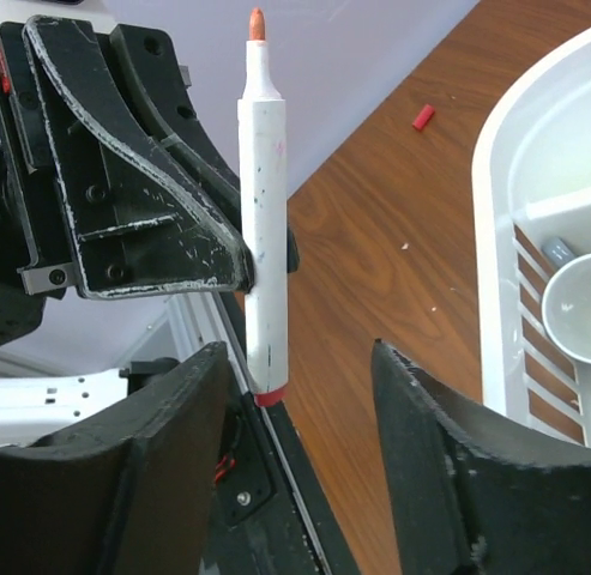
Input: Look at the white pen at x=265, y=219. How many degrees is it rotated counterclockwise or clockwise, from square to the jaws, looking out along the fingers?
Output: CCW by 1°
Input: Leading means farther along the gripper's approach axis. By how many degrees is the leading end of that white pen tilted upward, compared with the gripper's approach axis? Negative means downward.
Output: 59
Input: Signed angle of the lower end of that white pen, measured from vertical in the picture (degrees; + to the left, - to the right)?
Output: -2
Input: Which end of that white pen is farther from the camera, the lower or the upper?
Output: Lower
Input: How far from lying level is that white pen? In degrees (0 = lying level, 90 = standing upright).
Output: 38°
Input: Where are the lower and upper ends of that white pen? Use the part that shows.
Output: x=273, y=406 and x=256, y=8
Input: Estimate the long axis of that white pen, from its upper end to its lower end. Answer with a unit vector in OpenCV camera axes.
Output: (0.02, 0.95, 0.32)
